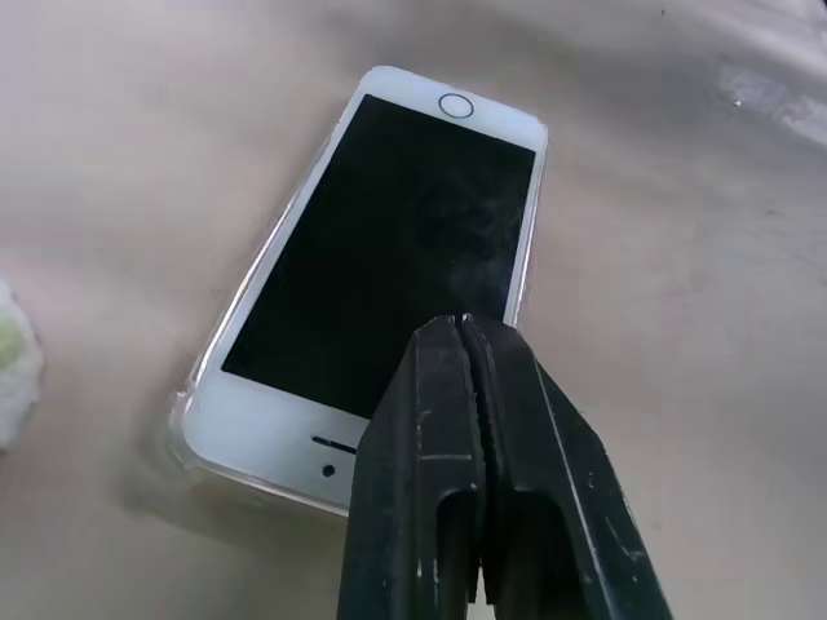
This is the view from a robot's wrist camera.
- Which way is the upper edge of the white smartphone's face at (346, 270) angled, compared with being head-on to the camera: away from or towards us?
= away
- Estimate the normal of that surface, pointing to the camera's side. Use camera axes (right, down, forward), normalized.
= (0.18, -0.53, -0.83)
